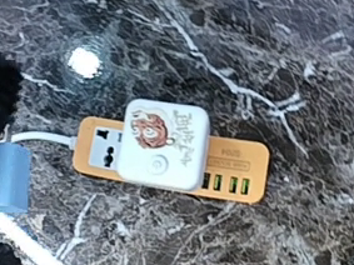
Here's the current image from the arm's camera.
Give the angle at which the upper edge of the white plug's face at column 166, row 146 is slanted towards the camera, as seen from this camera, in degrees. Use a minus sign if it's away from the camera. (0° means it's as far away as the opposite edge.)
-7
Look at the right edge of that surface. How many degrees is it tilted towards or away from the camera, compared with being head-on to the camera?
towards by 7 deg
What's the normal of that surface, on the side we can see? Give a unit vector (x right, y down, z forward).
[-0.10, -0.15, -0.98]
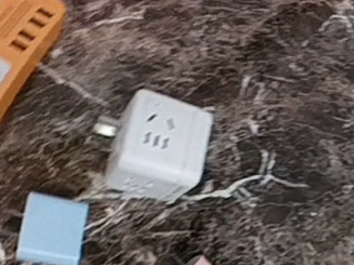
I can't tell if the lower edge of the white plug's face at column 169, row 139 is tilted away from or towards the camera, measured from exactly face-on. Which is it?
towards
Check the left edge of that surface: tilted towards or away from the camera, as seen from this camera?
towards
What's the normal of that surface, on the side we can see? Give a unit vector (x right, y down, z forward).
[0.35, -0.34, -0.87]
